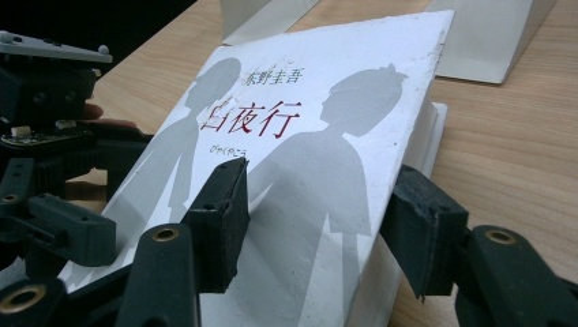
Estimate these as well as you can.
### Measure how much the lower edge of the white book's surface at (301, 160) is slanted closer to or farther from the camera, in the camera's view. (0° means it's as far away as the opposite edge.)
35 deg closer to the camera

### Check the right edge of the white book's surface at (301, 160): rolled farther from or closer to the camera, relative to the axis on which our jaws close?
Closer to the camera

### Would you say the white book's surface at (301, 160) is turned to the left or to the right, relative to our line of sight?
To the left

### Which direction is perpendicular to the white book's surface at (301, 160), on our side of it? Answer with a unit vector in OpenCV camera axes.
[-0.42, -0.53, -0.74]

